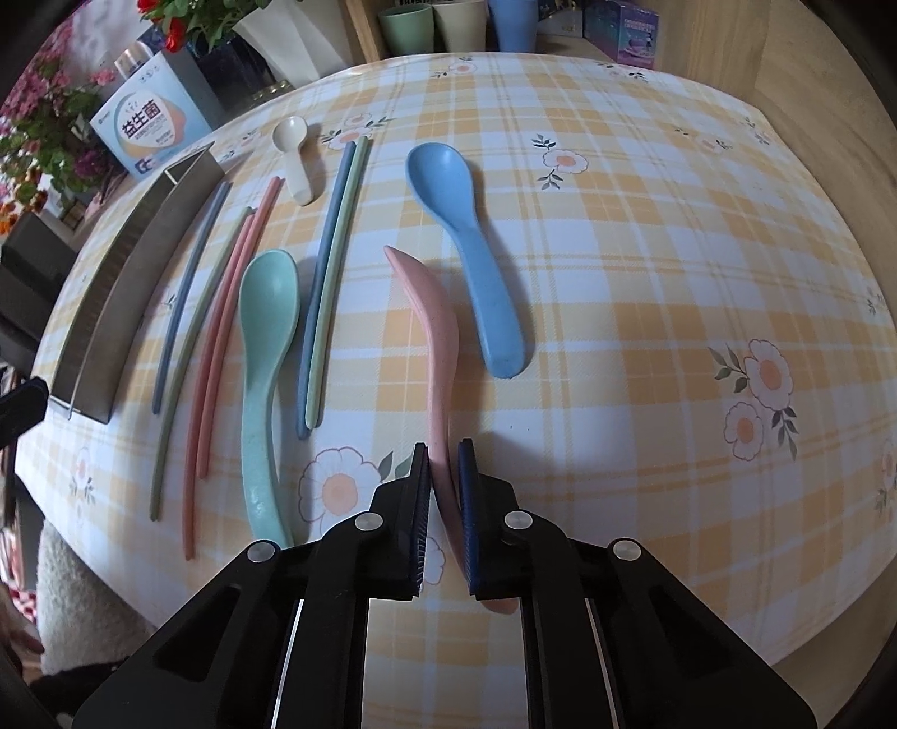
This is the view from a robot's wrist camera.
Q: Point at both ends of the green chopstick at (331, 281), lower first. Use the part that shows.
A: (311, 429) and (366, 136)
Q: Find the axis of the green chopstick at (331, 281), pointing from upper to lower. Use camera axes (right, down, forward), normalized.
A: (0.02, 0.92, -0.40)
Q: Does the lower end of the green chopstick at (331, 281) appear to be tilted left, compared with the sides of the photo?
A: yes
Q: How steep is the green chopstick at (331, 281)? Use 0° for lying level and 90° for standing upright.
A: 0 deg
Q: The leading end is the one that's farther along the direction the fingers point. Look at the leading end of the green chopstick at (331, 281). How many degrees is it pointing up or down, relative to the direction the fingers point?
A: 53 deg up
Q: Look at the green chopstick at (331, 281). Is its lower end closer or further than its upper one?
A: closer
